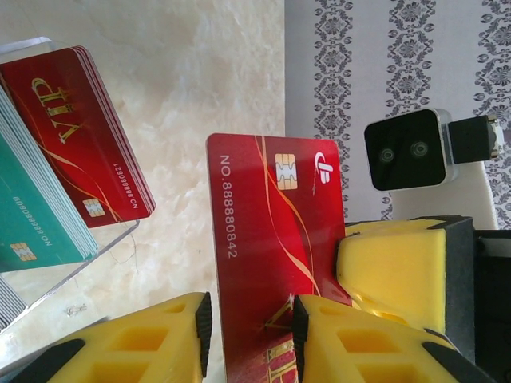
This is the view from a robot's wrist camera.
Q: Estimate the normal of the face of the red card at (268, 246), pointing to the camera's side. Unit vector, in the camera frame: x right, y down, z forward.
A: [0.64, -0.01, -0.76]
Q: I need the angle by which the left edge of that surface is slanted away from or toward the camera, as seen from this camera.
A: 43 degrees toward the camera
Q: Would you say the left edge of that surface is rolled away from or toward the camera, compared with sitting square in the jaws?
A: toward the camera
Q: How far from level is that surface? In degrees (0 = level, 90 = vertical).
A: 25 degrees
